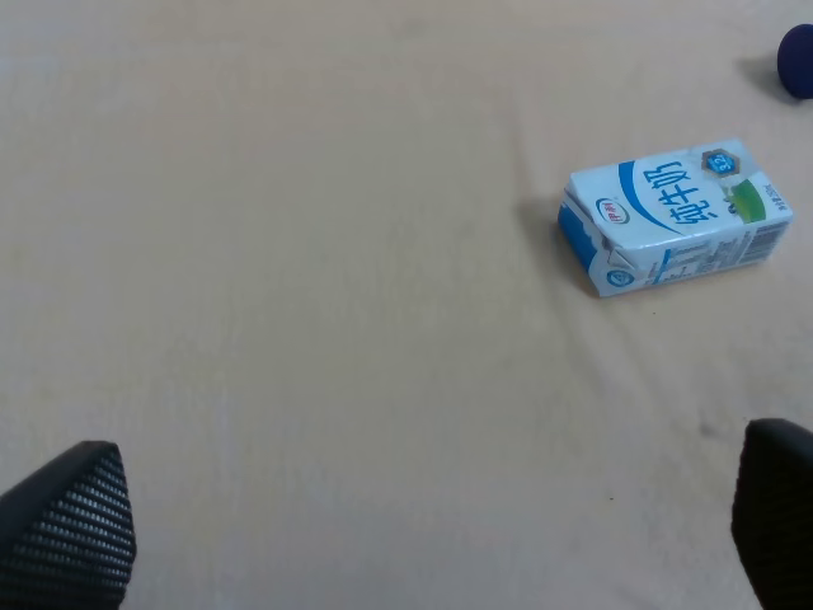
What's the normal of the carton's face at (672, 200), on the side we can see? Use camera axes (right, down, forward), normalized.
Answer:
x=-0.03, y=-0.58, z=-0.81
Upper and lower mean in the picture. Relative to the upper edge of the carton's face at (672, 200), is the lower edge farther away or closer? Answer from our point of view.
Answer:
Closer
